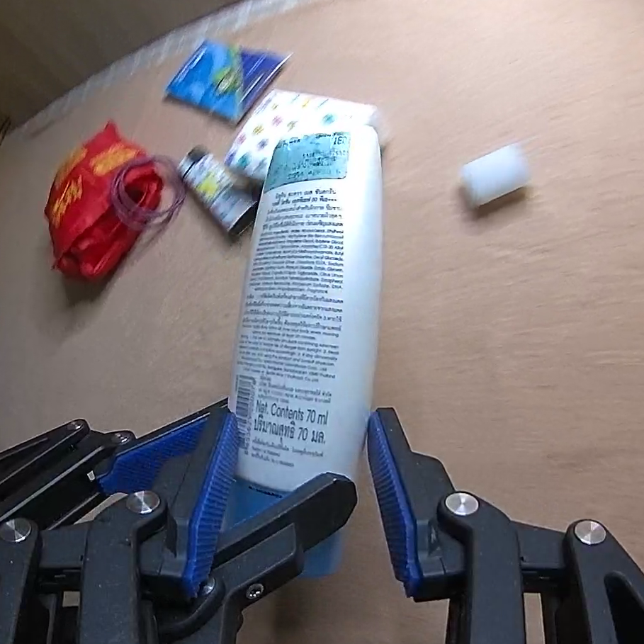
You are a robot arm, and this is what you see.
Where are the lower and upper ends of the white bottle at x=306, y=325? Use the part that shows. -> x=274, y=529 and x=336, y=121
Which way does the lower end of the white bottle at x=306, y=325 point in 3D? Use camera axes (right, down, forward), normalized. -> x=-0.14, y=0.98, z=-0.11
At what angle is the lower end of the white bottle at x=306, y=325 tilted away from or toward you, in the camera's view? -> 7 deg toward me
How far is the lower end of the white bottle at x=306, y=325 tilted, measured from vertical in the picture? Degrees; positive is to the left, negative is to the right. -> 9
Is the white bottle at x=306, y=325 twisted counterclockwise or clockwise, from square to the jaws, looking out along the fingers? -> clockwise
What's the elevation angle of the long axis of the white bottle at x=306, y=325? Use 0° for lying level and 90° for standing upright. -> 3 deg
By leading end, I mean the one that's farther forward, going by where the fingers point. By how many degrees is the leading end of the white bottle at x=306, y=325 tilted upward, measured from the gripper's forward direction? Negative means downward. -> 67
